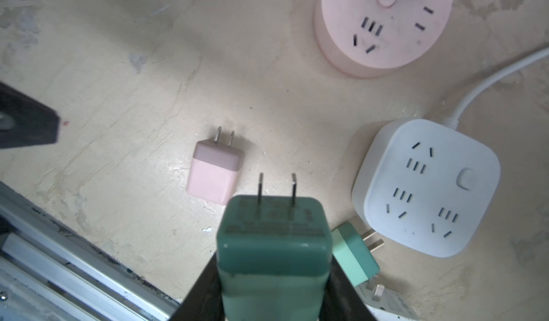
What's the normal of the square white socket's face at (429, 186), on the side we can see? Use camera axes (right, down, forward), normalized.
[-0.01, 0.14, -0.99]

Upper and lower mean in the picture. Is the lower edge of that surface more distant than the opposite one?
yep

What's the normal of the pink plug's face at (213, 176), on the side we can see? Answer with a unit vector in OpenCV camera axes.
[-0.02, 0.20, -0.98]

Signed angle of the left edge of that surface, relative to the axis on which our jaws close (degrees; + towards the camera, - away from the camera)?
-2

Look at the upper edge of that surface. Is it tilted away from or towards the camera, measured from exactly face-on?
towards the camera

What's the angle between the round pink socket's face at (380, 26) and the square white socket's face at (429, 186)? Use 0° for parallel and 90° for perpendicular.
1 deg

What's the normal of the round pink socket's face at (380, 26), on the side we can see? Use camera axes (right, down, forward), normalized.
[-0.02, 0.15, -0.99]

